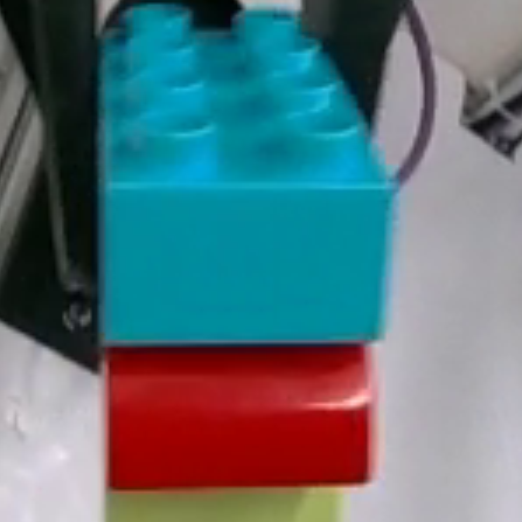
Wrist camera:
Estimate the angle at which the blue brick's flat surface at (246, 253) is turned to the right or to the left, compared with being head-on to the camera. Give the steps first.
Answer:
Normal (right, down, forward): x=0.09, y=0.37, z=-0.93
Result: To the right by 5°
